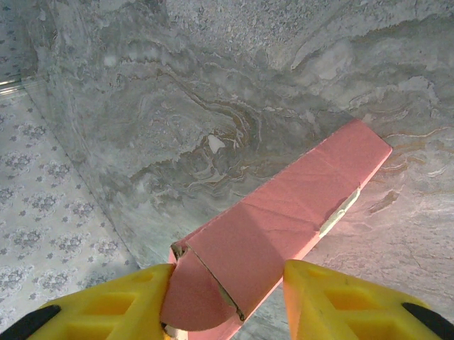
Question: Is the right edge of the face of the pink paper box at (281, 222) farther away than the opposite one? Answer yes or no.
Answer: Yes.

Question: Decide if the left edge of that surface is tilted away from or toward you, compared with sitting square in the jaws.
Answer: Toward.

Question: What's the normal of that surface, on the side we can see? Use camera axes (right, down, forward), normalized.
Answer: (0.24, -0.60, -0.77)

